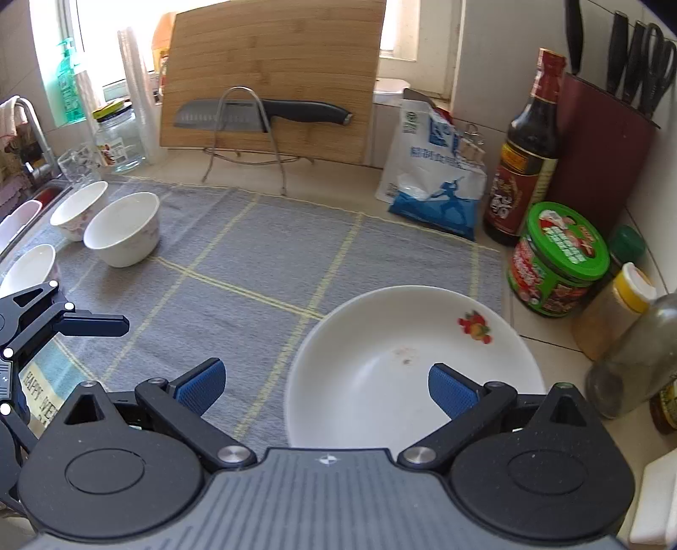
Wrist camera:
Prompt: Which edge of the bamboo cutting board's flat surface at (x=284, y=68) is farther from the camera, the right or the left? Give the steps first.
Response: Normal (right, down, forward): [-0.28, 0.35, -0.89]
Result: Left

